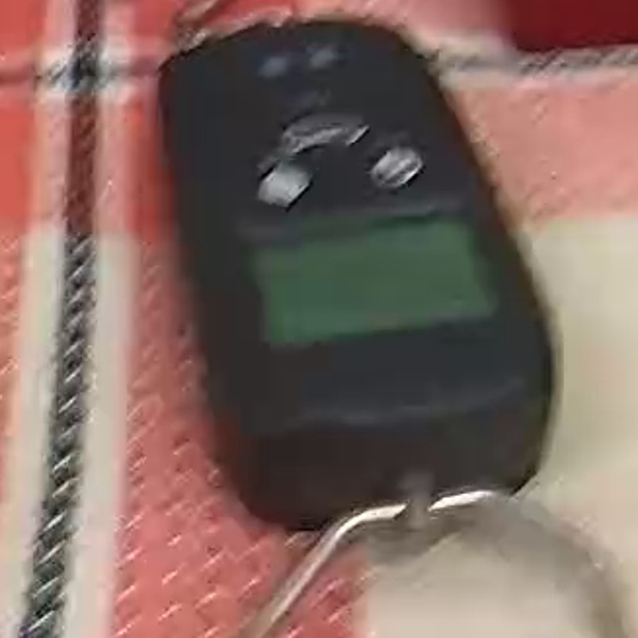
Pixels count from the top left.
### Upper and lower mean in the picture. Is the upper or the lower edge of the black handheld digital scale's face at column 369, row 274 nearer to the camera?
Lower

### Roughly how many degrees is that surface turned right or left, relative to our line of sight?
0°

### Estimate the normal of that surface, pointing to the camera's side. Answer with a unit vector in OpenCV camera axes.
x=-0.02, y=-0.67, z=-0.74

